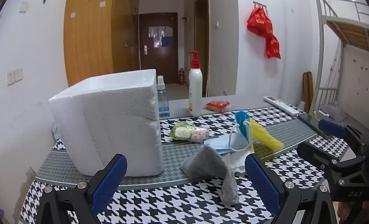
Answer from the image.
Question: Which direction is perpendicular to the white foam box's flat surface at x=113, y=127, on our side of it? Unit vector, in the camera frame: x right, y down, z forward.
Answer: (0.19, 0.41, -0.89)

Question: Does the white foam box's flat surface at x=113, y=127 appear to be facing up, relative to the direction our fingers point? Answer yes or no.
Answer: no

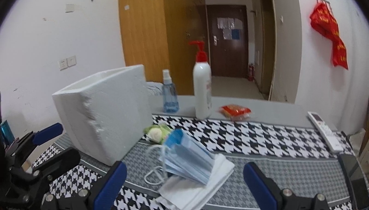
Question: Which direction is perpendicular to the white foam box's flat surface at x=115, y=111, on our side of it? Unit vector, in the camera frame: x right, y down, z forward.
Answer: (0.94, 0.07, -0.34)

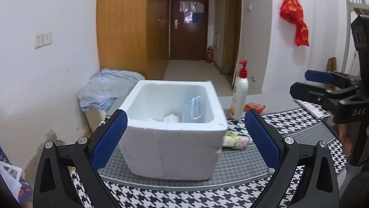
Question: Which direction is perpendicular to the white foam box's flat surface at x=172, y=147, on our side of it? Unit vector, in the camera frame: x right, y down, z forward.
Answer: (0.00, 0.53, -0.85)

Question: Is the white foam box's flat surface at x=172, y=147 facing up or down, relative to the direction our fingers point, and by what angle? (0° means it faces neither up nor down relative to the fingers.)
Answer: down by 2 deg

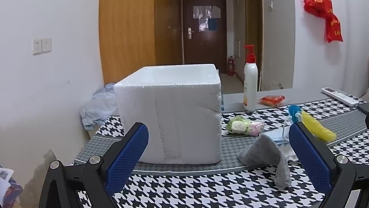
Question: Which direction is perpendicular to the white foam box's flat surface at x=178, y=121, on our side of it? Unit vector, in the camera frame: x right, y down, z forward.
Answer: (-0.09, 0.40, -0.91)

